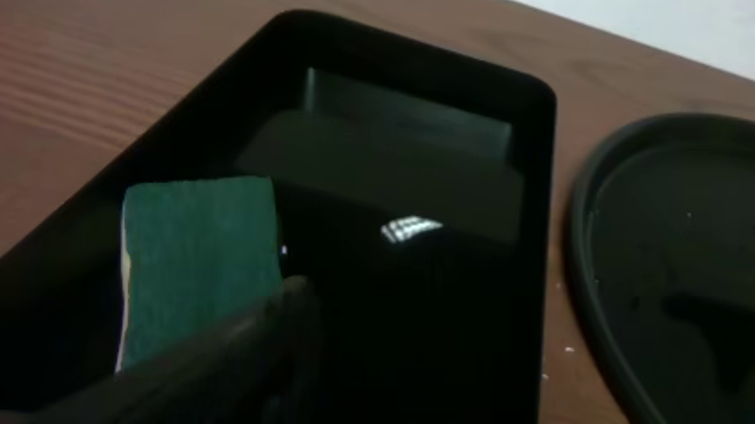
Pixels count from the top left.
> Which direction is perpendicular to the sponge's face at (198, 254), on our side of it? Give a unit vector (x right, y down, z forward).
x=0.20, y=-0.64, z=-0.74
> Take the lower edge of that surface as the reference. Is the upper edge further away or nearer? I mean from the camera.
Further away.
